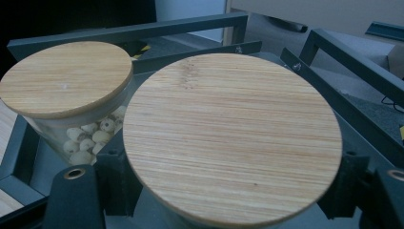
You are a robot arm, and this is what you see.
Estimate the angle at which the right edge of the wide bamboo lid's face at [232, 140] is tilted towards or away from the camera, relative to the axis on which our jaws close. 0 deg
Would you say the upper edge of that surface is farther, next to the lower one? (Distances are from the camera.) yep
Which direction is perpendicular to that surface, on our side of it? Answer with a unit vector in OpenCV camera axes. (0.01, -0.64, -0.77)
